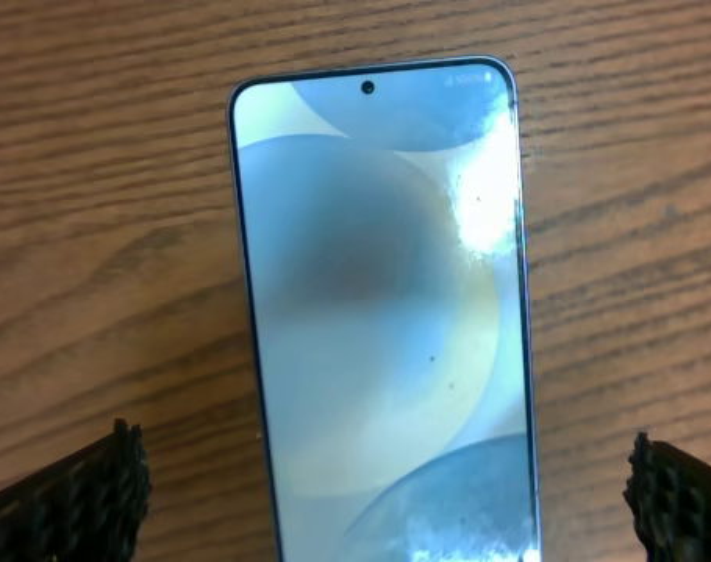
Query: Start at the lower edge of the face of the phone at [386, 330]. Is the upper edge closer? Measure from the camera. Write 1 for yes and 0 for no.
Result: 1
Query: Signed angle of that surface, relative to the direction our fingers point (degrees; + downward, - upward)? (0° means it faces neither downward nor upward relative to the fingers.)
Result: -21
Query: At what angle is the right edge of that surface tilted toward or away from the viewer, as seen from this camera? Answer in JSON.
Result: {"direction": "toward", "degrees": 2}
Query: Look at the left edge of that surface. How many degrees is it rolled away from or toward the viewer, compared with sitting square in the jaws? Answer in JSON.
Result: {"direction": "away", "degrees": 1}
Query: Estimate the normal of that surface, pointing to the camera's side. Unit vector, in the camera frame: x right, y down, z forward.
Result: (-0.09, 0.09, -0.99)
